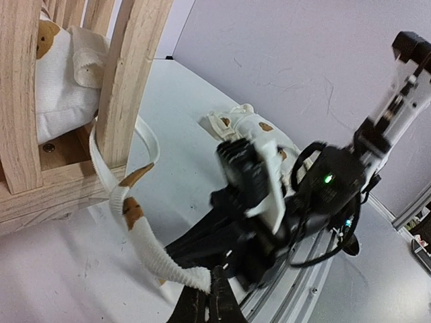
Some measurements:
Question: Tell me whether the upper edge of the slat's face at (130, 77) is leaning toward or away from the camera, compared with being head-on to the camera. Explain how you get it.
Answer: Normal (right, down, forward): x=0.66, y=0.63, z=-0.40
Result: toward

